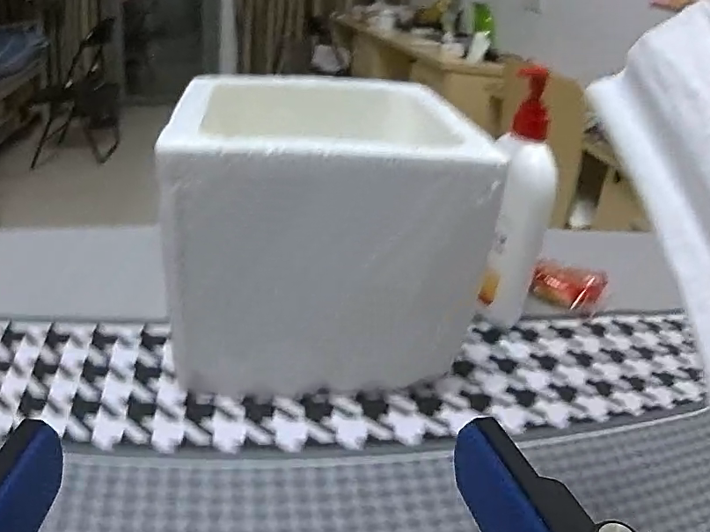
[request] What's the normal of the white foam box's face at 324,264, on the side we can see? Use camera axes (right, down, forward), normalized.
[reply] x=0.16, y=0.54, z=-0.82
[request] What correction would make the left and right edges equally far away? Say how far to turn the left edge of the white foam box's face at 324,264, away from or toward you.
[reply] turn it away from me by 8 degrees
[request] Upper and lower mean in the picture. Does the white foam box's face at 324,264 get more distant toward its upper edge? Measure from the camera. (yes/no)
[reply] no
